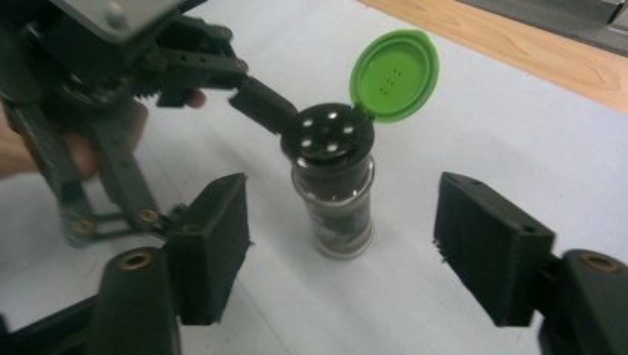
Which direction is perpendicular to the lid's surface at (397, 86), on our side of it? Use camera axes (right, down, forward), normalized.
x=-0.61, y=-0.08, z=-0.79

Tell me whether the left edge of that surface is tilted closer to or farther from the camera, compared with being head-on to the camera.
farther

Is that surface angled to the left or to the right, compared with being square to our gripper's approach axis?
left

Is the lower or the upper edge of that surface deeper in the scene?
upper

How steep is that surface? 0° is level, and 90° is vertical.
39 degrees

